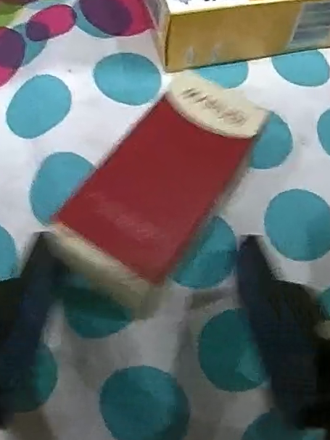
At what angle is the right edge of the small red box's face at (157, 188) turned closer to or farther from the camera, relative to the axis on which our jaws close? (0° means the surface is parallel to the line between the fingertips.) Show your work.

Normal (right, down, forward): x=0.18, y=-0.37, z=-0.91
Line between the fingertips: x=1.00, y=0.00, z=0.05
Result: farther from the camera by 7 deg

